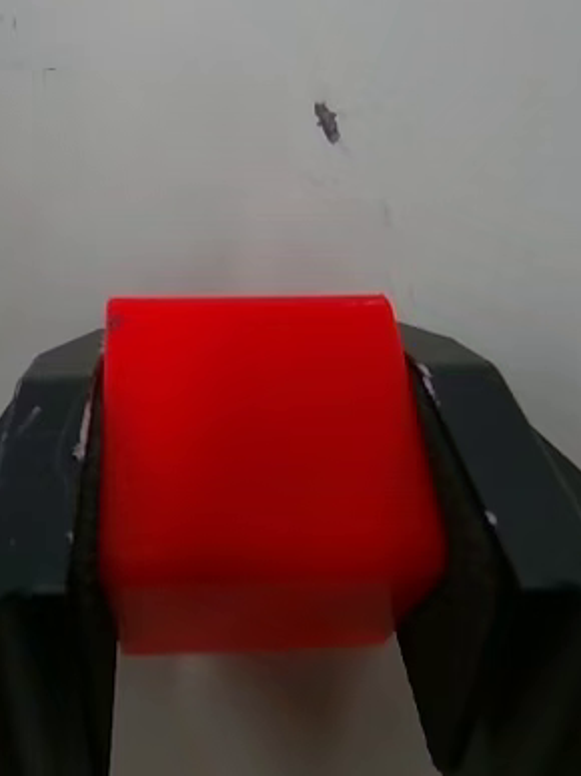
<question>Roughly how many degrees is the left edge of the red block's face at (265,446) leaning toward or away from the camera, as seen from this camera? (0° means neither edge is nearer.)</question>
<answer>5 degrees toward the camera</answer>
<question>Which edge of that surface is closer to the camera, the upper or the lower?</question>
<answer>The lower edge</answer>
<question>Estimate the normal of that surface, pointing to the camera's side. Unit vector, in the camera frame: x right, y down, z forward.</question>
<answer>[0.10, -0.43, -0.90]</answer>
